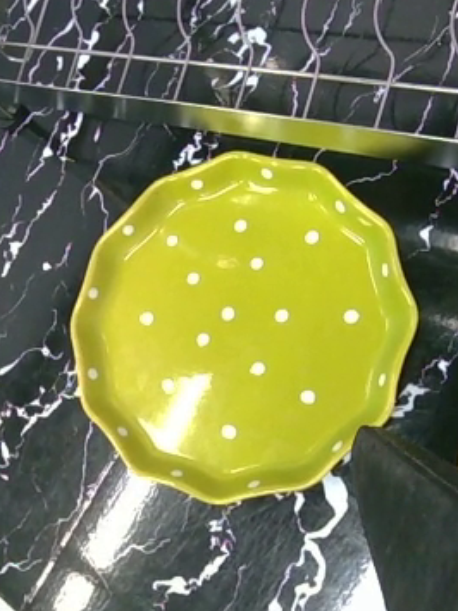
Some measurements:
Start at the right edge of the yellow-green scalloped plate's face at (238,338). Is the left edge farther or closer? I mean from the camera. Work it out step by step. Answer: Normal (right, down, forward): (-0.29, -0.22, -0.93)
Result: farther
